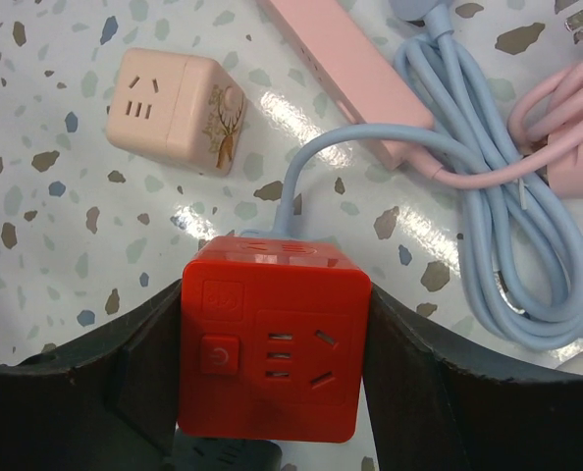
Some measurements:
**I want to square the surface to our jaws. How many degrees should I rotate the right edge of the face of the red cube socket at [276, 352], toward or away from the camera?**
0 deg

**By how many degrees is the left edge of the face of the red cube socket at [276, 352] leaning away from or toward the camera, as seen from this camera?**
0 deg

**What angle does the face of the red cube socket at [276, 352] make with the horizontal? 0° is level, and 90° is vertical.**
16 deg

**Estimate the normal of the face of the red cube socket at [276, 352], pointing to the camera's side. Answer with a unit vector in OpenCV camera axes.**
x=0.04, y=0.06, z=-1.00

